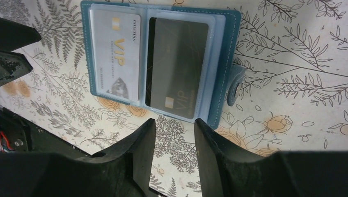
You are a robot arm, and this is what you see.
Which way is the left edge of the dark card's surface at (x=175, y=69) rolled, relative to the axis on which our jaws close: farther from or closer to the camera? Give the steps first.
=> Normal (right, down, forward): [-0.39, 0.32, -0.86]
Line between the fingertips: [1.00, -0.01, -0.02]
Result: Farther
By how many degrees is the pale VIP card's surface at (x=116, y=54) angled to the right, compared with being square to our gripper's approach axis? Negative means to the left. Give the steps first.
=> Normal (right, down, forward): [-0.39, 0.34, -0.86]
Fingers: [0.01, -0.76, 0.65]
Result: -25
